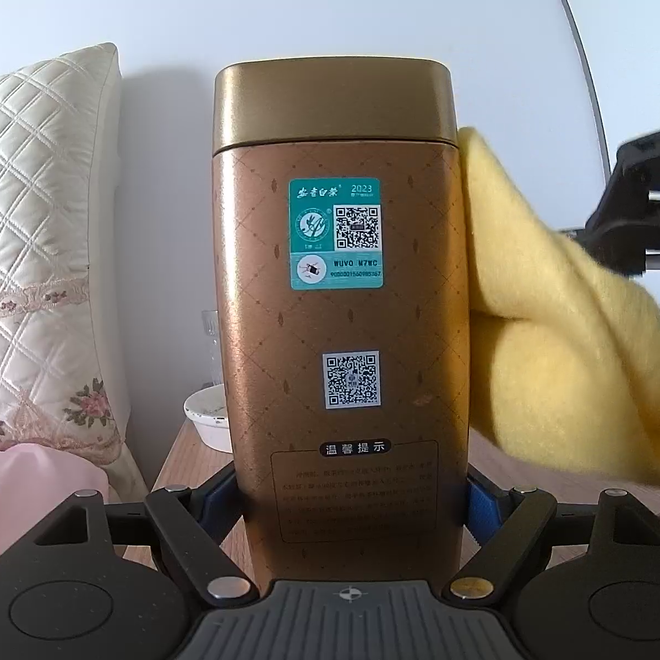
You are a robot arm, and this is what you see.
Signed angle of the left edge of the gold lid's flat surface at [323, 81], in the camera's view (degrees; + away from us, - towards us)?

-2

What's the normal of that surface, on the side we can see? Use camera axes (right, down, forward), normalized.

[0.04, 0.05, -1.00]

